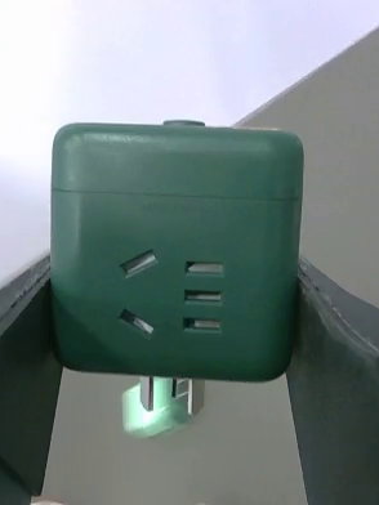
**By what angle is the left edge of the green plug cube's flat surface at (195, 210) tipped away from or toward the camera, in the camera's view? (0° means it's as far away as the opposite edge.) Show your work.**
Normal (right, down, forward): (-0.03, 0.22, -0.98)
Result: 1° away

